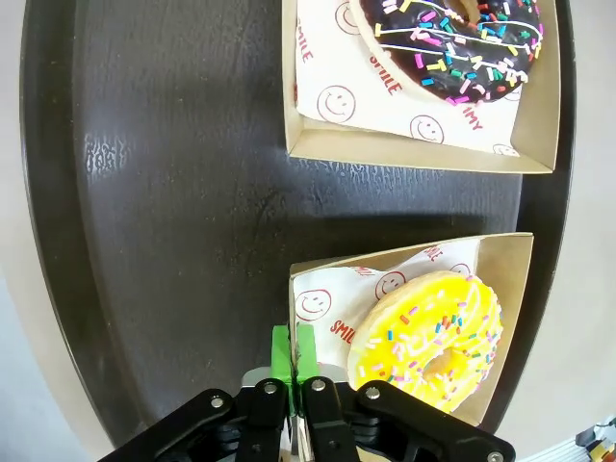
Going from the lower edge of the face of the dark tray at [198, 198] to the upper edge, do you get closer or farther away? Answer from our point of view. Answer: closer
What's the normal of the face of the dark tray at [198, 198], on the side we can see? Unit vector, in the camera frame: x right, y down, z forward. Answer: [0.08, 0.29, -0.95]
